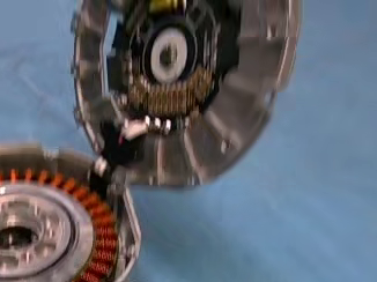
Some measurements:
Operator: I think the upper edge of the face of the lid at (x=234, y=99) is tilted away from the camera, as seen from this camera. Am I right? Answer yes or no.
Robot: Yes
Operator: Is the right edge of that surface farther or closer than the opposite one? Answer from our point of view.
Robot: Closer
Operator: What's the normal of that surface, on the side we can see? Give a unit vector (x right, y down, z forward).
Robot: [-0.65, -0.12, -0.75]
